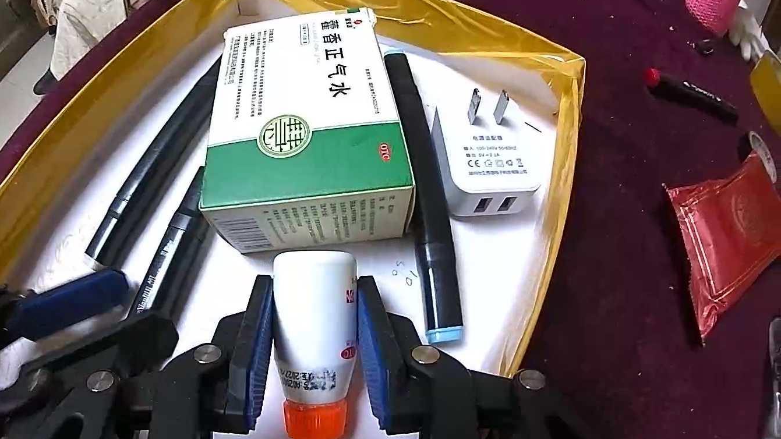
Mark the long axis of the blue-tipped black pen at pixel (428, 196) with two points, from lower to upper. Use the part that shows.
(445, 342) and (398, 51)
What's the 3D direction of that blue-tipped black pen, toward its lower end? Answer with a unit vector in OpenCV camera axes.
[0.10, 0.93, -0.37]
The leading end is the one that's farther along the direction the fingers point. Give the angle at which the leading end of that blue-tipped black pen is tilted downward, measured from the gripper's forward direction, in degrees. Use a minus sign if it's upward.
-49
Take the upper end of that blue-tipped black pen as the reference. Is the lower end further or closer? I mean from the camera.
Closer.
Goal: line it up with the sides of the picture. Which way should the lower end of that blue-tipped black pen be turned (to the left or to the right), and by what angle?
Turn it 9 deg left.
